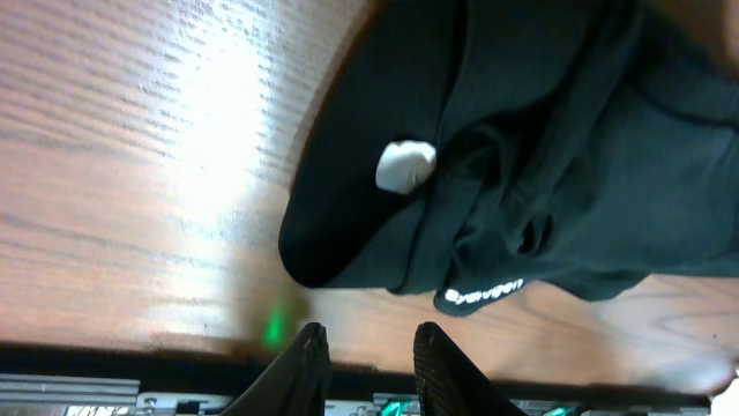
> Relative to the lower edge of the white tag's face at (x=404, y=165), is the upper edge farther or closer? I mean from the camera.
closer
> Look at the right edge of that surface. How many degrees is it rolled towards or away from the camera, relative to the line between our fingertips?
away from the camera by 1°
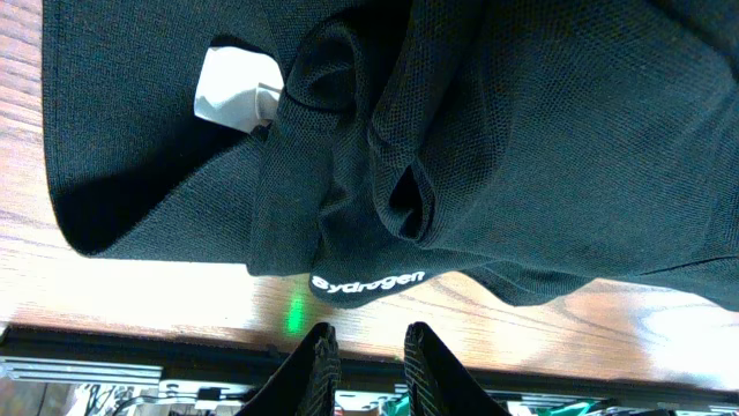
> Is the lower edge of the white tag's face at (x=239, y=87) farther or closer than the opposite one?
farther
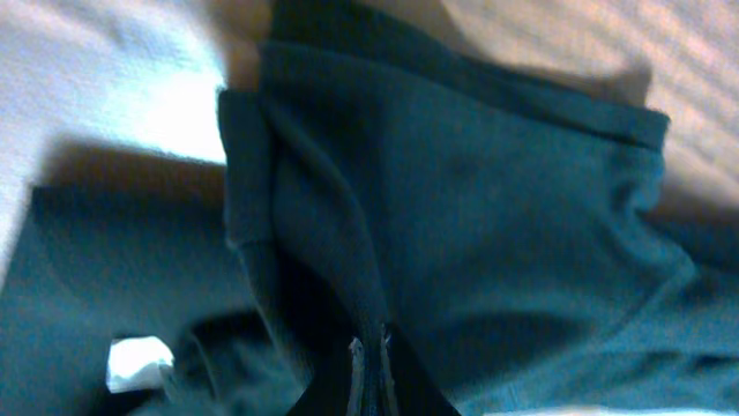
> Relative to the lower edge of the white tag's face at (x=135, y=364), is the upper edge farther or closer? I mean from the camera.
closer
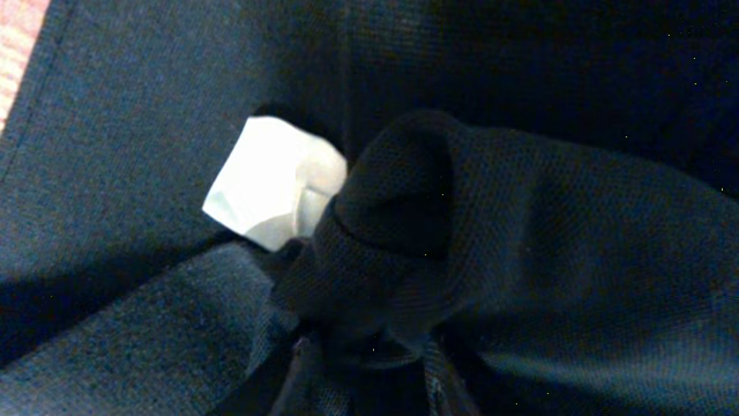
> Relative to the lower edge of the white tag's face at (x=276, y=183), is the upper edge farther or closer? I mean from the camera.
closer
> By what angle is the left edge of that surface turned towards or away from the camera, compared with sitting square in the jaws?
away from the camera by 2°
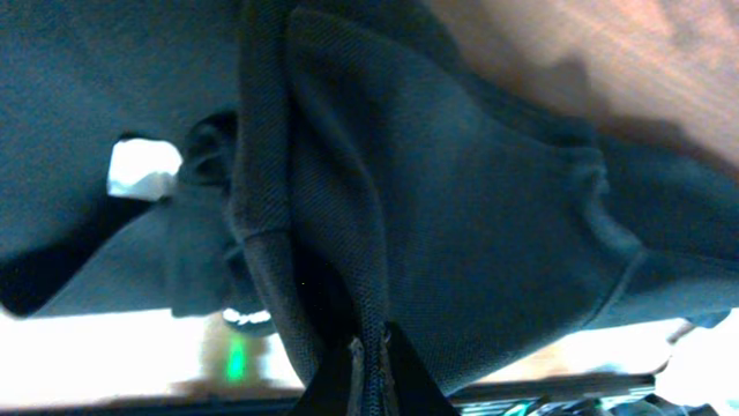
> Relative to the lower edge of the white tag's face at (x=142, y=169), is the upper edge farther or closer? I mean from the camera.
closer
